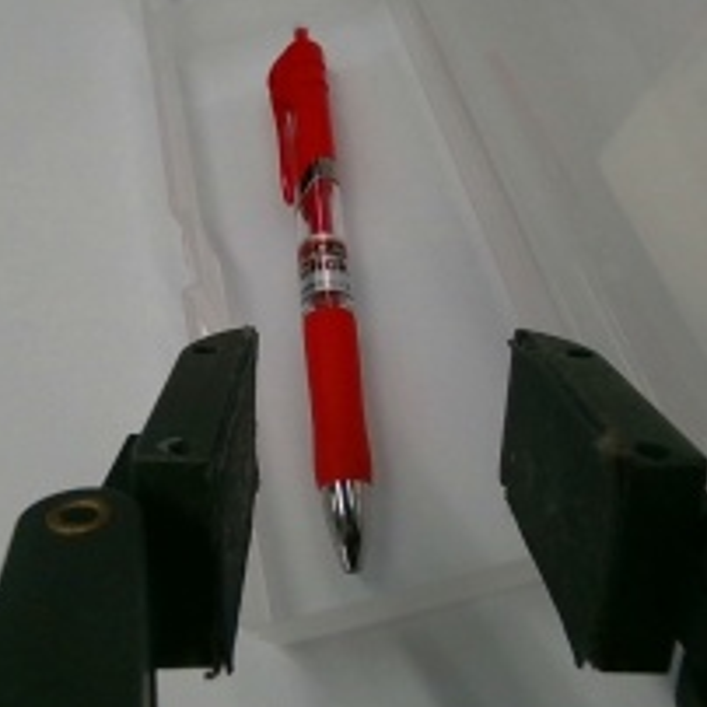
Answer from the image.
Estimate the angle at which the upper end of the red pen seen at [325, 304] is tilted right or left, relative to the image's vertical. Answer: 7 deg left
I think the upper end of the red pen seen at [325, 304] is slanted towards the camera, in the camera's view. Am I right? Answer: Nope
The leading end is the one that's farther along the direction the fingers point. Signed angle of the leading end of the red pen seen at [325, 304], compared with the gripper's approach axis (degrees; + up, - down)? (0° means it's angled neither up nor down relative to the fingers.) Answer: 43
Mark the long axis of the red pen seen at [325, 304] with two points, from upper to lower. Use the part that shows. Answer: [291, 30] and [357, 571]
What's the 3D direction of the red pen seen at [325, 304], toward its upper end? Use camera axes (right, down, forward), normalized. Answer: x=-0.12, y=-0.88, z=0.46
